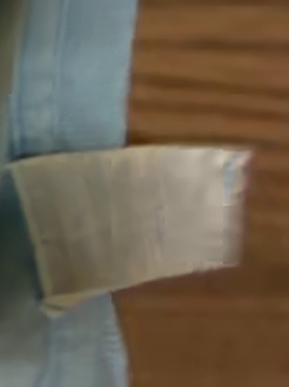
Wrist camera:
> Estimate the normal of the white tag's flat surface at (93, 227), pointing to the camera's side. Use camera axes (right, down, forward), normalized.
[0.51, 0.43, -0.75]
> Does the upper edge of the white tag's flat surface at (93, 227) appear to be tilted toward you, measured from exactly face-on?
yes
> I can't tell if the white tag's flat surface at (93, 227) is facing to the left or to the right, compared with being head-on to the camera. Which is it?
right
